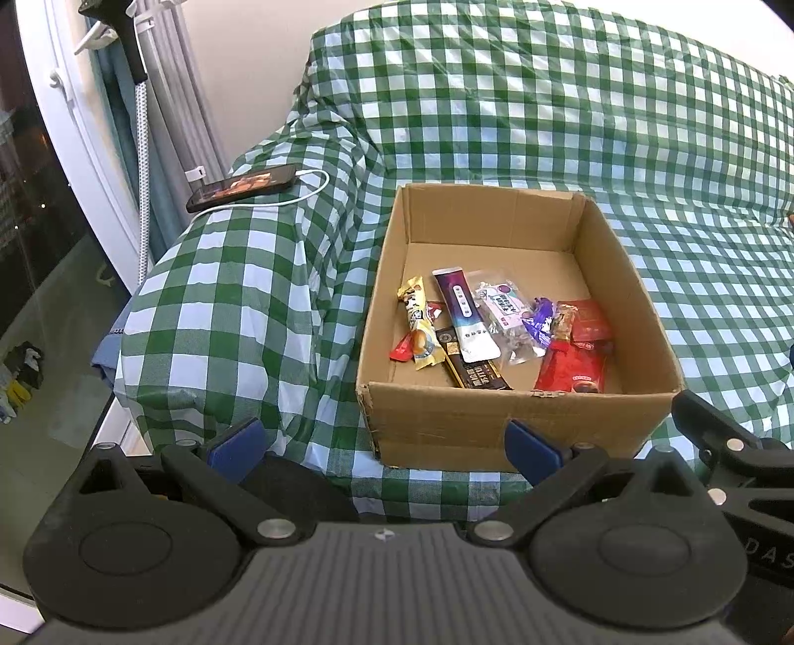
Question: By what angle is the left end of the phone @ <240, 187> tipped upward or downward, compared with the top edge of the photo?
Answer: 15° down

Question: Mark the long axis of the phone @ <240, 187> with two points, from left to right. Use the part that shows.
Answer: <184, 203> and <297, 173>

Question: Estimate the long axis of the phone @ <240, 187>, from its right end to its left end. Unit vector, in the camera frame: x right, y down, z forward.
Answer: (-0.98, 0.18, -0.10)

